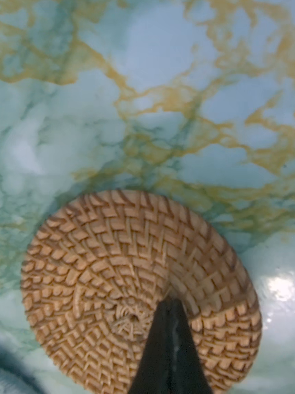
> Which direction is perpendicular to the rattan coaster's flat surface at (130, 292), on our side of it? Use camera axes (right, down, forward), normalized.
x=-0.21, y=0.27, z=-0.94
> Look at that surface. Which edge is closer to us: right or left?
Right
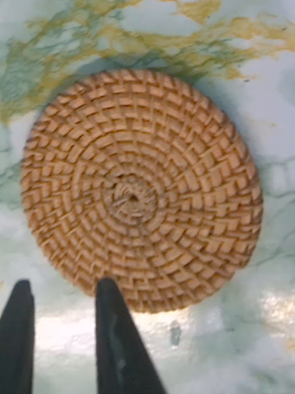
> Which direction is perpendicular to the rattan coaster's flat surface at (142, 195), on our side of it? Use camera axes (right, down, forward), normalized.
x=-0.04, y=0.41, z=-0.91
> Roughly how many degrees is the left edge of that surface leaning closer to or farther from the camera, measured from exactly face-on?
3 degrees farther
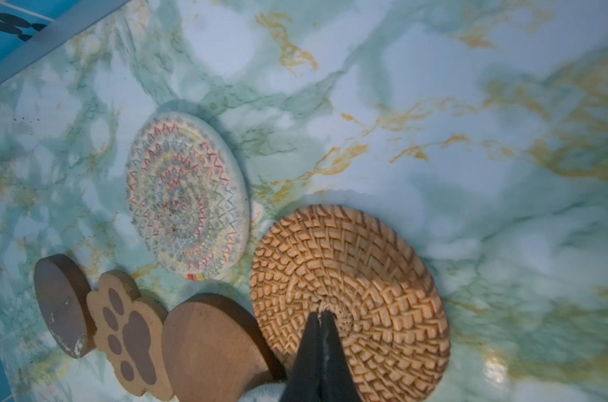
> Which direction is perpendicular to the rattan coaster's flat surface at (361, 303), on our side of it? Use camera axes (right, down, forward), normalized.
x=-0.41, y=0.16, z=-0.90
